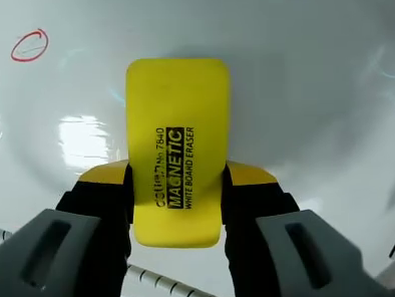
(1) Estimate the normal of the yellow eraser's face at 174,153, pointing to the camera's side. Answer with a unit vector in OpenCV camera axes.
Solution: (0.08, 0.30, -0.95)
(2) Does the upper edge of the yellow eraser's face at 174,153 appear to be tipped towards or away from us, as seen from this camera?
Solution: Towards us
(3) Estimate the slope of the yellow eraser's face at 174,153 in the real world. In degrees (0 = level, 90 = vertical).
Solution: 2°
